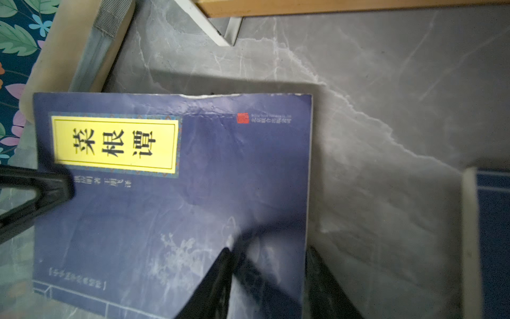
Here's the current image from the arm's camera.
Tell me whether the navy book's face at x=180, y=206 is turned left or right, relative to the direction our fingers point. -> left
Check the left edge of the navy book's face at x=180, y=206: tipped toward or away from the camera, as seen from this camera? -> away
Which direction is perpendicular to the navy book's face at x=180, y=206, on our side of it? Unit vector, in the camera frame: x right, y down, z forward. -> (-0.25, -0.08, -0.96)
